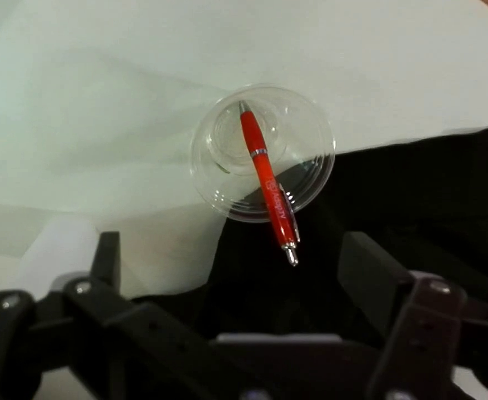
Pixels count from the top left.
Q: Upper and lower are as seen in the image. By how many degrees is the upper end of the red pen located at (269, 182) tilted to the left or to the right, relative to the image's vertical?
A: To the left by 20°.
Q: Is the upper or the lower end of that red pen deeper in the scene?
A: The upper end.
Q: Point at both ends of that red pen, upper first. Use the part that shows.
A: (240, 100) and (298, 264)
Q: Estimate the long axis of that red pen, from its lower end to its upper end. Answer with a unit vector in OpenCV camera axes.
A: [-0.27, -0.87, 0.41]
